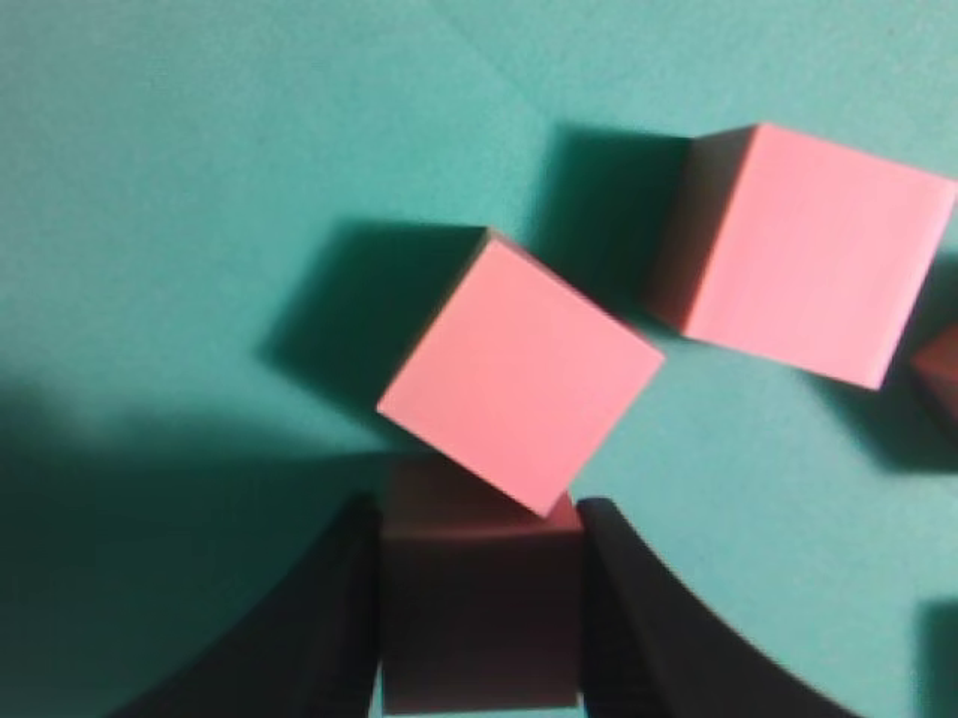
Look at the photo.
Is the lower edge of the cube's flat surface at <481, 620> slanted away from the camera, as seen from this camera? Yep
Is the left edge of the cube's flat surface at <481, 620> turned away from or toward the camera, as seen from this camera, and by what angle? 4° toward the camera
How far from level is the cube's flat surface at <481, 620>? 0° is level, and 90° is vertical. 5°
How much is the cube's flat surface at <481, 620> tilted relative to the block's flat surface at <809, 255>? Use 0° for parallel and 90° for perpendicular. 6°
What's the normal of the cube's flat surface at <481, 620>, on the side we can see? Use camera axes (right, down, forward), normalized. [0.06, 0.15, -0.99]
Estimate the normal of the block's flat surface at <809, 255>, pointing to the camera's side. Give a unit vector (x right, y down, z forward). [-0.02, 0.22, -0.97]
